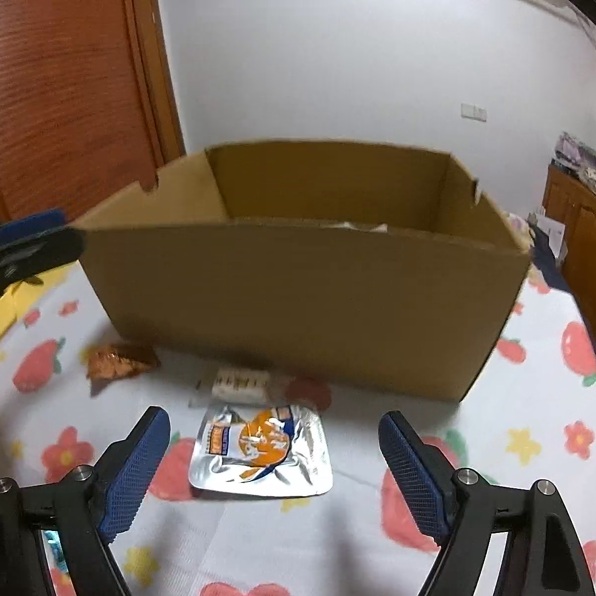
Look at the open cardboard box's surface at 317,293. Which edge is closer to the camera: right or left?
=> the right edge
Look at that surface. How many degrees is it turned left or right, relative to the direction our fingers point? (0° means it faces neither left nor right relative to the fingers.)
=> left by 21 degrees
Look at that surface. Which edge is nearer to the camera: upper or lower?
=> the upper edge
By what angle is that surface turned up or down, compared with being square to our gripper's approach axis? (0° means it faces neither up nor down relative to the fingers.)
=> down by 34 degrees
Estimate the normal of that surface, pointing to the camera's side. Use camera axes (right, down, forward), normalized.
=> [-0.25, 0.64, -0.72]
